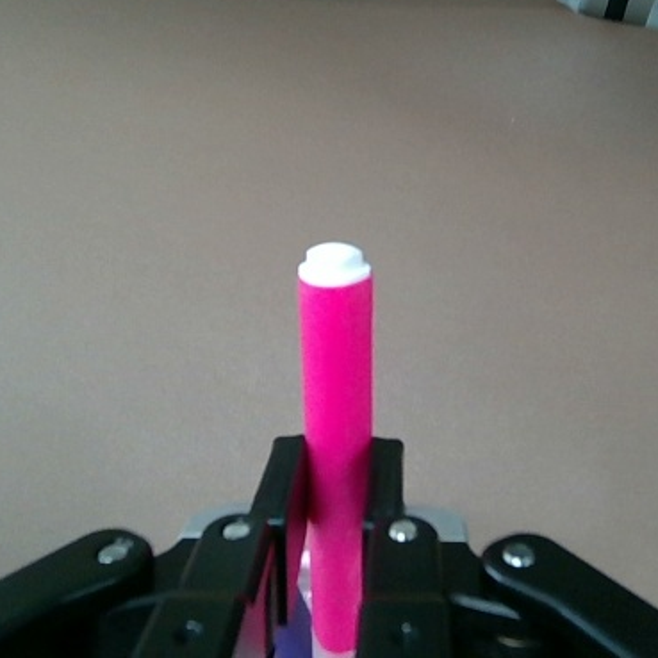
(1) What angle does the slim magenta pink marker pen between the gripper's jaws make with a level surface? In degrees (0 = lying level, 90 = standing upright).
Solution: 48°
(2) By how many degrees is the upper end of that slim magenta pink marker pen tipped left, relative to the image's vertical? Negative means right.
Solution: -1
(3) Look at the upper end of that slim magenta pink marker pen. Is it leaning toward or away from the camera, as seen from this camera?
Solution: toward the camera
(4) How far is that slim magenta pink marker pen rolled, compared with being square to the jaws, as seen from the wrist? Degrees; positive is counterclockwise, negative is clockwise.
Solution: -3
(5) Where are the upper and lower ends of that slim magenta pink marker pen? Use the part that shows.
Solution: column 338, row 243 and column 334, row 656
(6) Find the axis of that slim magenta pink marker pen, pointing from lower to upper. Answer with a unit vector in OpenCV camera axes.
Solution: [0.00, -0.88, -0.48]
